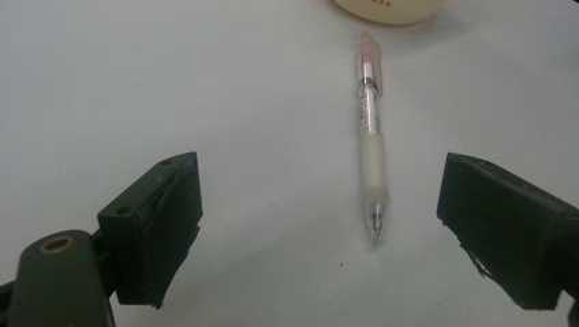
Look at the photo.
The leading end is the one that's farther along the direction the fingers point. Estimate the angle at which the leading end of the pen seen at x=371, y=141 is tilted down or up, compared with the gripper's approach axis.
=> 39° up
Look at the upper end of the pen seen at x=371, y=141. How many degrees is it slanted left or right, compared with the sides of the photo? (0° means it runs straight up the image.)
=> 2° left
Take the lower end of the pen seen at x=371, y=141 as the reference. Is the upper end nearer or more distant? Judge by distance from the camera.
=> More distant
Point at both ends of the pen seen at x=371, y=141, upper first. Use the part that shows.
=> x=366, y=33 and x=375, y=245
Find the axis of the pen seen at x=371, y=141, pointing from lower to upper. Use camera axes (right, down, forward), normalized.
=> [0.12, -0.83, 0.54]
